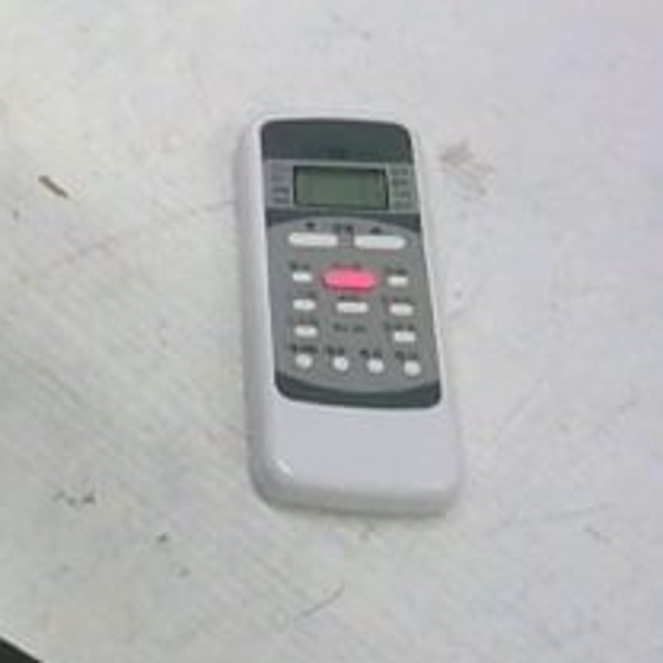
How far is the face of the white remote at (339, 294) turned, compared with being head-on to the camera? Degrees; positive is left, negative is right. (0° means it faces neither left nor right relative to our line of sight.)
-16
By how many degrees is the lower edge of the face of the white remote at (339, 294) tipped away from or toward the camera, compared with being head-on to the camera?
toward by 31°
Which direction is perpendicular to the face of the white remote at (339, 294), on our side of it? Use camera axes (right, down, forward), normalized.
(0.24, -0.48, -0.84)
